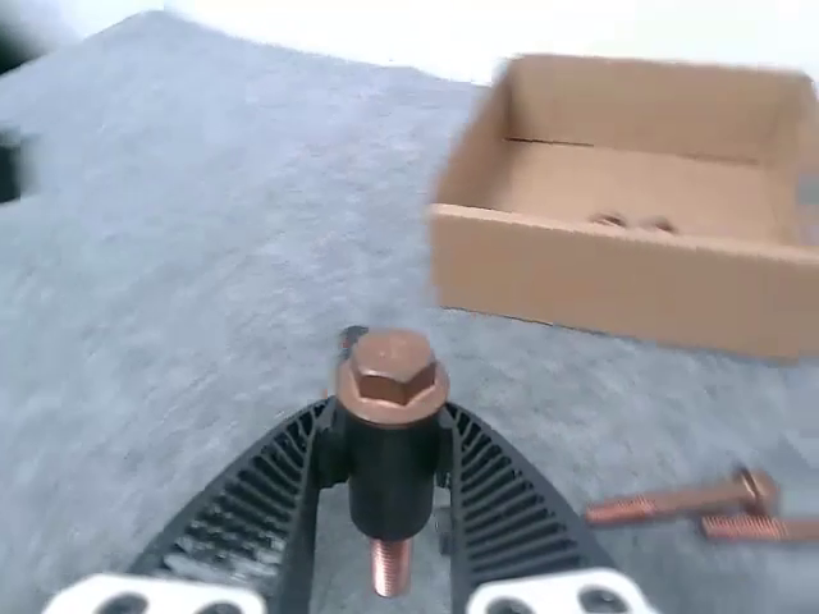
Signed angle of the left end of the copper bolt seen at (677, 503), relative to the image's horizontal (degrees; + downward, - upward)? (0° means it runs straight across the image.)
9
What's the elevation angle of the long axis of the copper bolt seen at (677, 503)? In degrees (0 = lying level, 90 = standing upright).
6°
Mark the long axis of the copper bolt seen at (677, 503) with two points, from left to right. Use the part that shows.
(585, 516) and (777, 487)
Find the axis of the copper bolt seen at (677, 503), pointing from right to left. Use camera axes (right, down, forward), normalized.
[-0.98, 0.17, 0.08]
